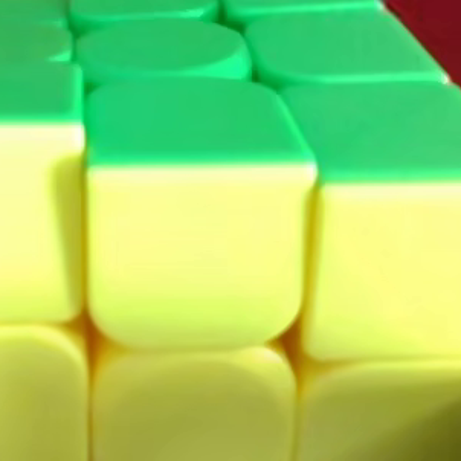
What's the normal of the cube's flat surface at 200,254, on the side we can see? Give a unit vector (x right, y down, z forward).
[0.12, 0.50, -0.86]
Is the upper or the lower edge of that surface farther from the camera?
The lower edge
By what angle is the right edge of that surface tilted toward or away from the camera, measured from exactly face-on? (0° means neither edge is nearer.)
Away from the camera by 6°
